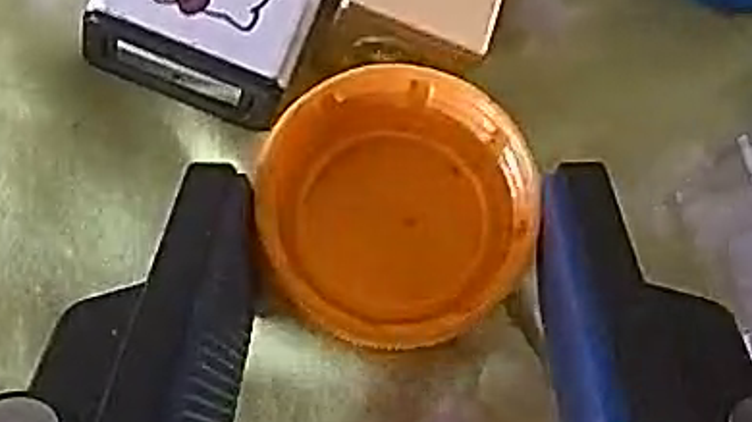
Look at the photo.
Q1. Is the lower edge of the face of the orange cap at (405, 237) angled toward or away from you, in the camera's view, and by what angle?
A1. Toward by 1°

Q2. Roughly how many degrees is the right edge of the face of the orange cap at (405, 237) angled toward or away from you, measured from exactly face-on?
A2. Away by 4°

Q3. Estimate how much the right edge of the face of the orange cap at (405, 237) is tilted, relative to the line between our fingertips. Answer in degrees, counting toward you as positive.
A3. -3

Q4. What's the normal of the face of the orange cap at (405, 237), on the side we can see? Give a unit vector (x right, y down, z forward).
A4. x=0.04, y=-0.04, z=-1.00

